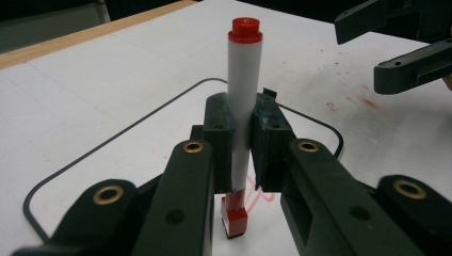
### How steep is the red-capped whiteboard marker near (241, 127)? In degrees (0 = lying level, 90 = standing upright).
75 degrees

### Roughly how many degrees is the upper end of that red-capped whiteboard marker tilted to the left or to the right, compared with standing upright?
2 degrees left

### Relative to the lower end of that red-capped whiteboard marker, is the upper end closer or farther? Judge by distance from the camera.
closer

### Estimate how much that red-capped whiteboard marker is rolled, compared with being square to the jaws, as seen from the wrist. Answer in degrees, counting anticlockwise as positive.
-2

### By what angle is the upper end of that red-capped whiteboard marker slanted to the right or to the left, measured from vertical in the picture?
4 degrees right

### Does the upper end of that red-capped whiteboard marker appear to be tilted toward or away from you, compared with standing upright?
away

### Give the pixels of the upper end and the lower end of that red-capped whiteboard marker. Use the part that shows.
(248, 17) and (233, 237)

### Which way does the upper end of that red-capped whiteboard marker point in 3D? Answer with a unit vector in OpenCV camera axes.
(0.03, -0.88, -0.47)

